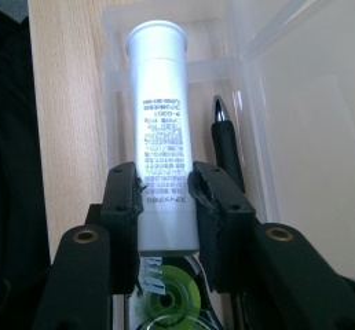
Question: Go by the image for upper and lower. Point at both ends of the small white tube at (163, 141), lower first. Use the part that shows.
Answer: (171, 255) and (153, 21)

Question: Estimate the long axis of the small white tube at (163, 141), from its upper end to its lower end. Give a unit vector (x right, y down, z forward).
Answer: x=0.08, y=0.97, z=-0.25

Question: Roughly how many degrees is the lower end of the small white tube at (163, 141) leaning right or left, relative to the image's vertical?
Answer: Right by 4 degrees

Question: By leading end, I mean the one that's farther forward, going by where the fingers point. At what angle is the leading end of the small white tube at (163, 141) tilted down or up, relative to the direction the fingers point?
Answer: Up by 57 degrees

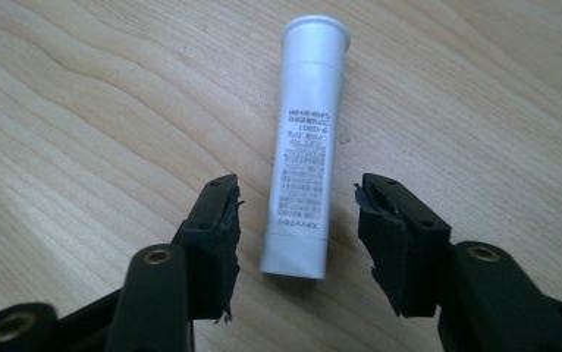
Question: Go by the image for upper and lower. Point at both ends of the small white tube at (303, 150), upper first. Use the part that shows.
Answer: (318, 14) and (290, 276)

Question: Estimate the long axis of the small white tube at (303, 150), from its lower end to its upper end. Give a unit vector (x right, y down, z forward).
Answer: x=0.12, y=-0.96, z=0.24

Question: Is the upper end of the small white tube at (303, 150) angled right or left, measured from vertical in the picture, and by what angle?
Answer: Right by 6 degrees

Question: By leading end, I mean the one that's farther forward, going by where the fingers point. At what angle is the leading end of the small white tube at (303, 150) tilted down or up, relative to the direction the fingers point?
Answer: Up by 59 degrees

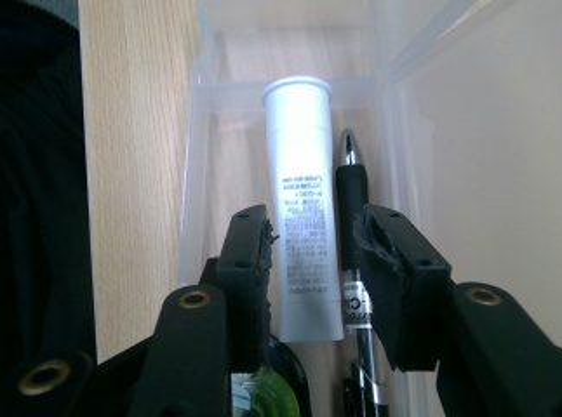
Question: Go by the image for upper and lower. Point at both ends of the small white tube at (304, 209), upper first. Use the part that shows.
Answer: (294, 78) and (314, 340)

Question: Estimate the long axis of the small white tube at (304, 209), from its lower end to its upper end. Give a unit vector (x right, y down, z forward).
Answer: x=-0.06, y=-0.99, z=0.15

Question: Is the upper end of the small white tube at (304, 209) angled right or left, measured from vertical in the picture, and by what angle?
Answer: Left by 4 degrees

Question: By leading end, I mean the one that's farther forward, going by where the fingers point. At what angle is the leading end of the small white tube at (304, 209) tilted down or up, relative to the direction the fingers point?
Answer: Up by 63 degrees

